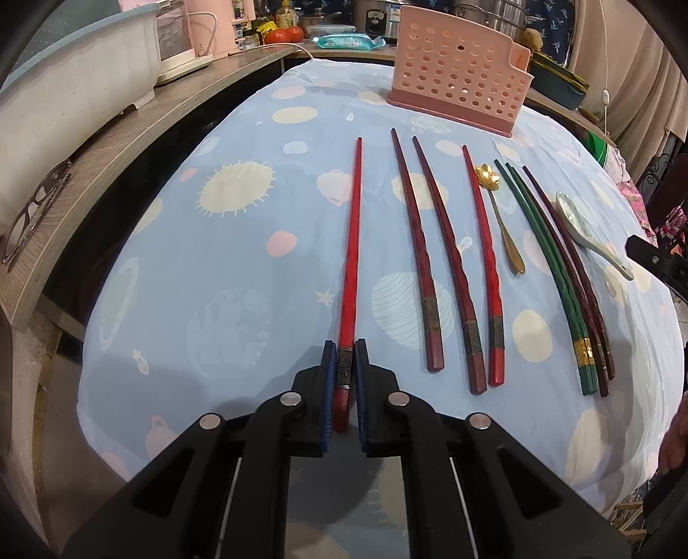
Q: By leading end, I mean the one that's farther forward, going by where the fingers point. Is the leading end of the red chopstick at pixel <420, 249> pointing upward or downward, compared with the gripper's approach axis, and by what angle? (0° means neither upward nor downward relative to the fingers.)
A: 42 degrees upward
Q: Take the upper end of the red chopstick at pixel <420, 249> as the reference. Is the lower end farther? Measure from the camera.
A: nope
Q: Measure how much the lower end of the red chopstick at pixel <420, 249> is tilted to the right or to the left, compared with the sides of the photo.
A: 10 degrees to the right
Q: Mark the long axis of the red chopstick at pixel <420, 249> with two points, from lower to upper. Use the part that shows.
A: <436, 371> and <392, 128>
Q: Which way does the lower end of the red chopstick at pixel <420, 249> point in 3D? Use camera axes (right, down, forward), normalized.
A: [-0.03, 0.85, -0.53]
